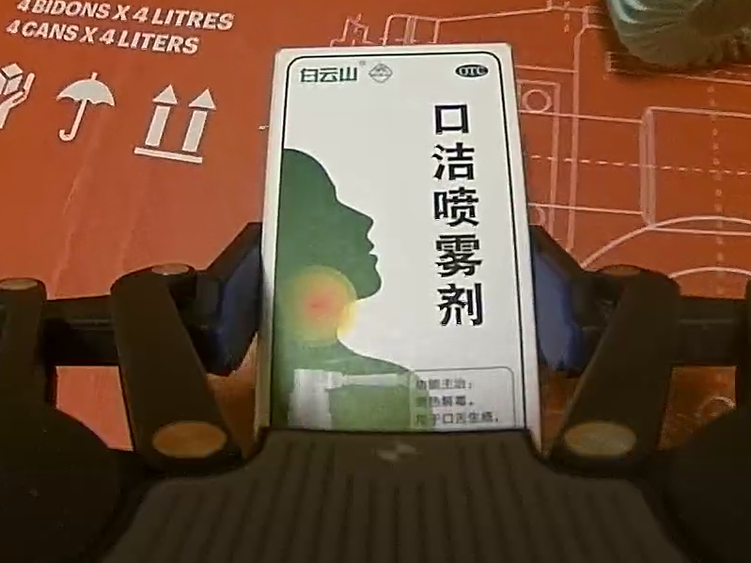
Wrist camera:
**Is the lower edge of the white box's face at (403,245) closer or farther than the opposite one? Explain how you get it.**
Normal (right, down, forward): [-0.07, -0.25, -0.97]
Result: Closer.

